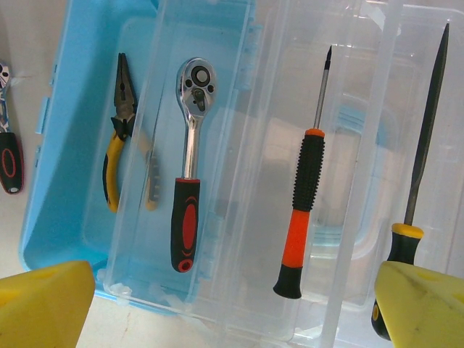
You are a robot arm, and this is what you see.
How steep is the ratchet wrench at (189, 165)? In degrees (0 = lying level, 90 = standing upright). 0°
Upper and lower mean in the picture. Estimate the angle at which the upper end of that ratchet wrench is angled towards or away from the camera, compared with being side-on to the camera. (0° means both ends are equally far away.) 1° away from the camera
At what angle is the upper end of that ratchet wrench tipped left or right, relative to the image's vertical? 5° right
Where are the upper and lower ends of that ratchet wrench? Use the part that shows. (198, 57) and (180, 272)
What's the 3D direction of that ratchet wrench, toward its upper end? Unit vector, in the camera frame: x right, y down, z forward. (0.08, -1.00, 0.00)
